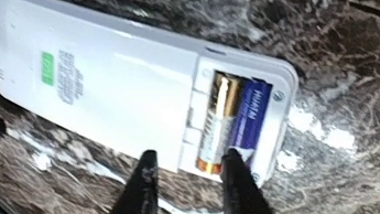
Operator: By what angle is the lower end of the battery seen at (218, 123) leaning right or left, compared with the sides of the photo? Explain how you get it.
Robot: Ends: lower (206, 173); upper (230, 74)
Result: 14° left
